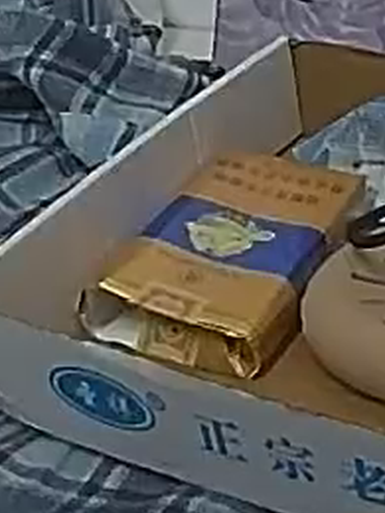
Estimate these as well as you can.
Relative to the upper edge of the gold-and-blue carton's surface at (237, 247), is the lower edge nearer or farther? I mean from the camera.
Nearer.

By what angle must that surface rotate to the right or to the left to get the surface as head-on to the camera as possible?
Turn it right by 4°.

